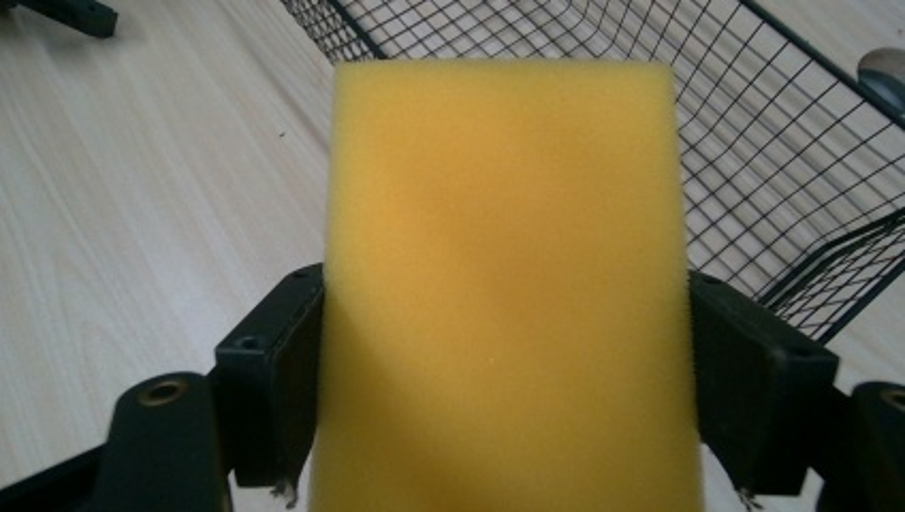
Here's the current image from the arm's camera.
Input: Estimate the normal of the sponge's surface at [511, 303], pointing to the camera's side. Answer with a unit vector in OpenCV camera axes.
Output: [0.01, -0.12, -0.99]
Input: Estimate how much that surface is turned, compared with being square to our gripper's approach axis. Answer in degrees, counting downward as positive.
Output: -25
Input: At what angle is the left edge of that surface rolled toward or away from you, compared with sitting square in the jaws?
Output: 0°
